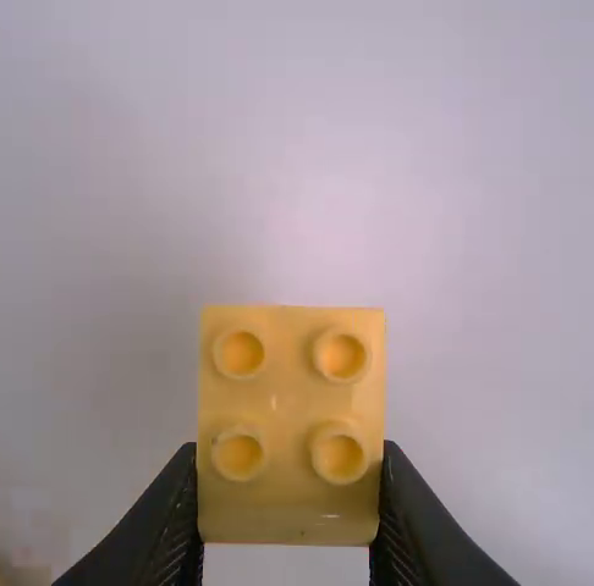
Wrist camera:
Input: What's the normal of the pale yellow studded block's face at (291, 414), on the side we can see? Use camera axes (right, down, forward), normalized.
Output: [-0.02, -0.03, -1.00]
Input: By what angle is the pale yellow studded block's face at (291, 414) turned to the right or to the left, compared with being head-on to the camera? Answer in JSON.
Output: {"direction": "left", "degrees": 2}
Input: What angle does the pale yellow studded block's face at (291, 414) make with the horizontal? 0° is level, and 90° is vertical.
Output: 14°
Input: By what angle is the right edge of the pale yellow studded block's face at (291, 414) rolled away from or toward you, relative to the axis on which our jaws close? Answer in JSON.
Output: {"direction": "toward", "degrees": 3}
